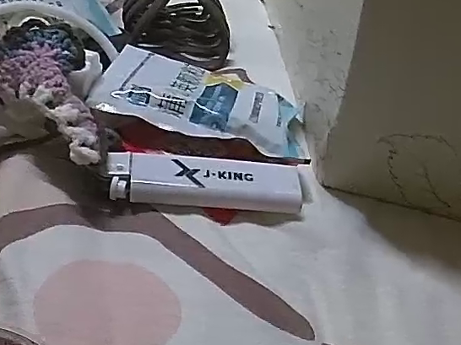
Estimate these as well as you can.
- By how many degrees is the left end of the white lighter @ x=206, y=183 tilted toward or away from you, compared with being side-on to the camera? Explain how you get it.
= Ends: left x=101, y=175; right x=309, y=194
Axis, right to left (right, down, forward): (-0.98, -0.07, -0.17)
Result: 7 degrees toward me
